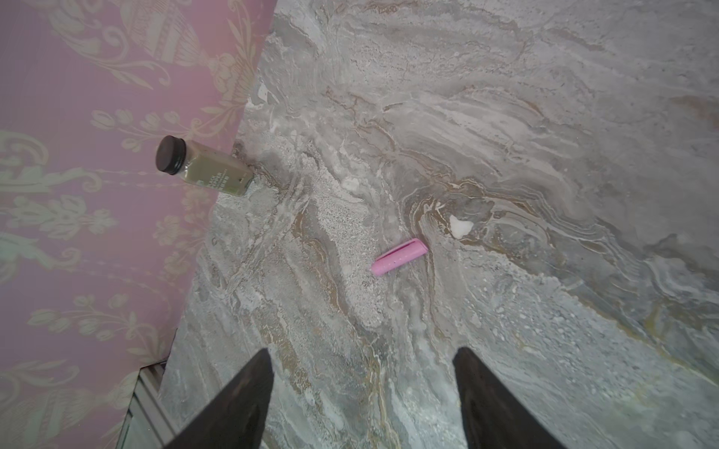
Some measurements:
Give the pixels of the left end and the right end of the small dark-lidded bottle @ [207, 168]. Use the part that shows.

[157, 150] and [250, 183]

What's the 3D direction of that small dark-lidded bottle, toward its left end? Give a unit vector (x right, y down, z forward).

(-0.52, -0.16, -0.84)

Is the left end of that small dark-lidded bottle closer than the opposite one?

yep

